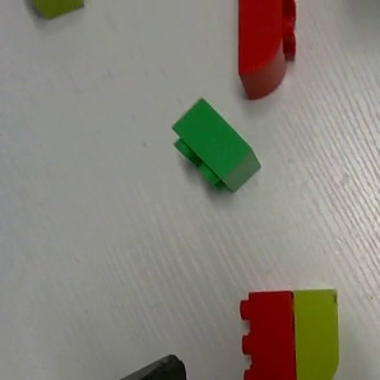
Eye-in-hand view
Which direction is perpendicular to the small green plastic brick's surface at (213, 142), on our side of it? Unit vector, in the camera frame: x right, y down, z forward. (-0.25, -0.17, -0.95)
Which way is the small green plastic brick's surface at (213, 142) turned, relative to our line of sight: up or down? up
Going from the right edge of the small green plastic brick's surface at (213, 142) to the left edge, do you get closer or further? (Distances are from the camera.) further
